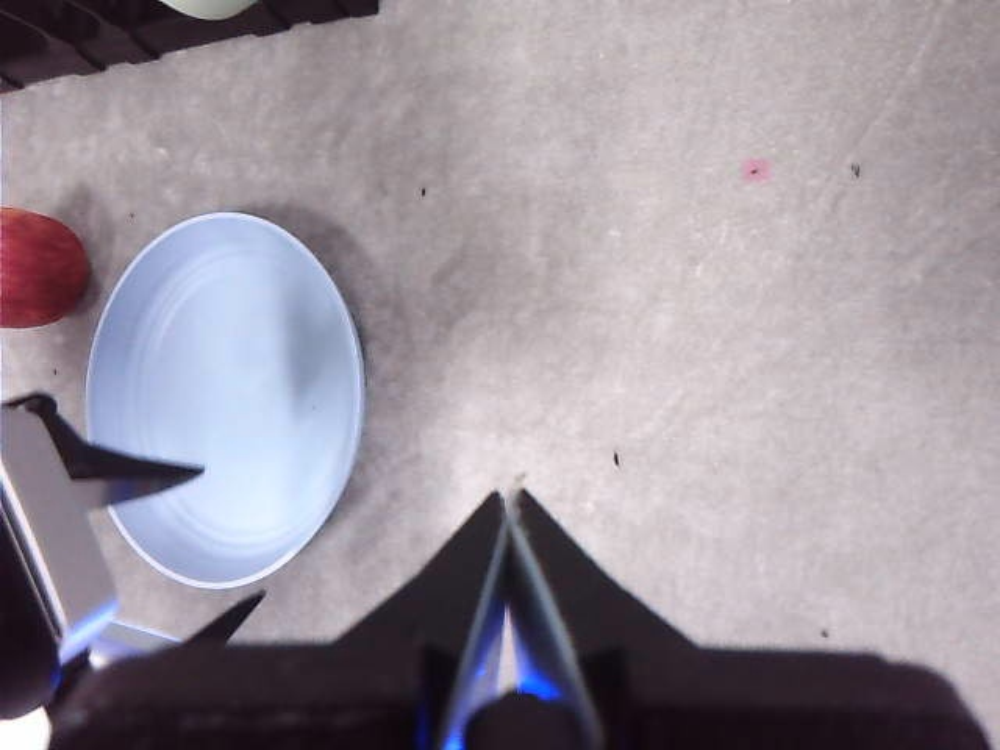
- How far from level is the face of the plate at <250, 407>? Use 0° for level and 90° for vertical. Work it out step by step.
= Normal (right, down, forward): [-0.44, -0.03, -0.90]
Up: [-0.44, -0.03, -0.90]
Result: 0 degrees.
